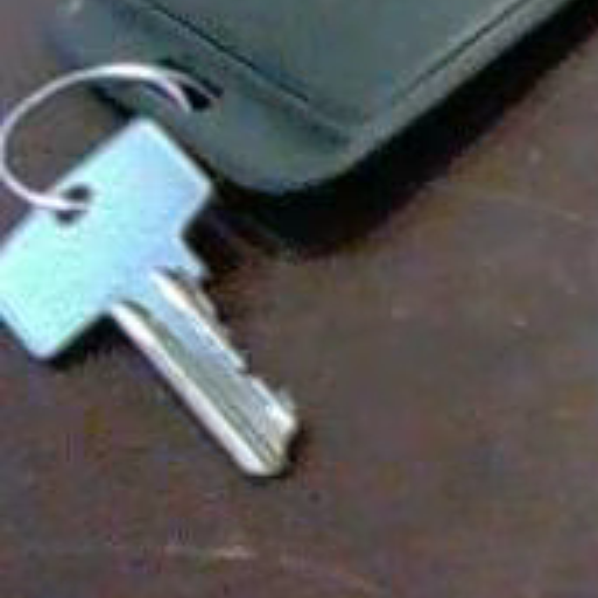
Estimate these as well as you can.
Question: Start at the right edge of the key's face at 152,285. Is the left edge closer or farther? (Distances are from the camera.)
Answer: farther

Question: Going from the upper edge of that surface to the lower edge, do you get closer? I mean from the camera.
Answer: yes

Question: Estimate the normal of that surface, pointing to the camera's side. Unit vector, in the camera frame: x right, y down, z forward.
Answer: [-0.42, -0.50, -0.76]

